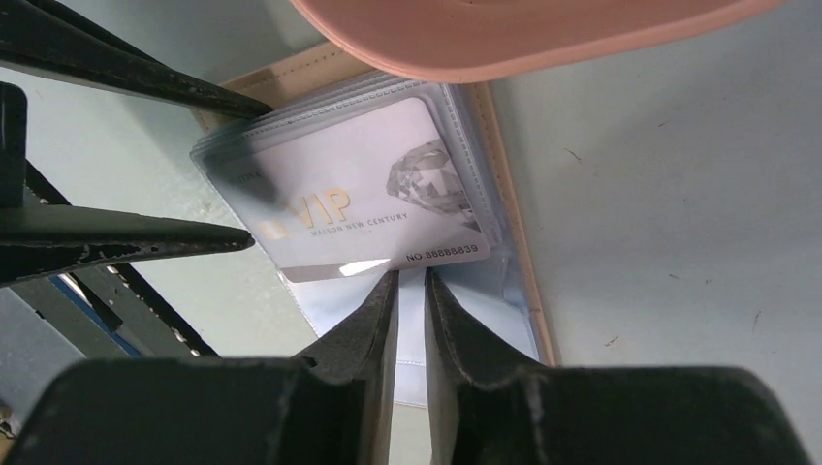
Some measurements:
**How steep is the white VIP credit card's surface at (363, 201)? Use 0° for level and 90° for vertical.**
4 degrees

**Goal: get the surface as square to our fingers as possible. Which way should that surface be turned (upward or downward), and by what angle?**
turn it downward by 15 degrees

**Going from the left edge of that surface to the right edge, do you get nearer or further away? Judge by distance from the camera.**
nearer

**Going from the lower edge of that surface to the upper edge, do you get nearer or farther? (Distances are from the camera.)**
nearer

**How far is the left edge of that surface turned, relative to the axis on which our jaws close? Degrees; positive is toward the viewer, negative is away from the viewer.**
-17

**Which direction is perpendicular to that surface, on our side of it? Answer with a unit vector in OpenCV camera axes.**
x=-0.30, y=0.56, z=-0.77

